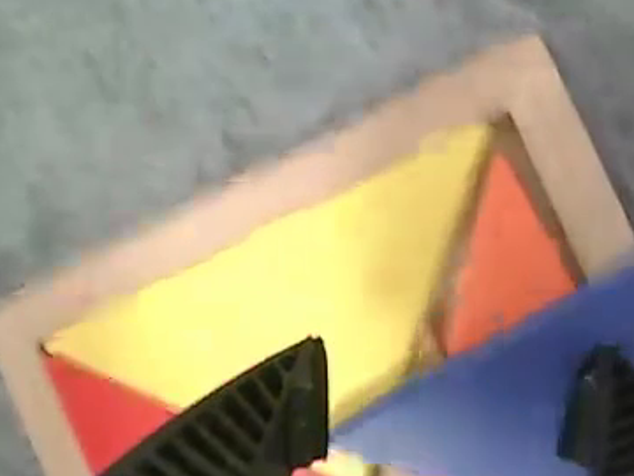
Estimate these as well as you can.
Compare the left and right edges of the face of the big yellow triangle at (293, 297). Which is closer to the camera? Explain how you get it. Normal (right, down, forward): [-0.31, 0.04, -0.95]
Result: Right.
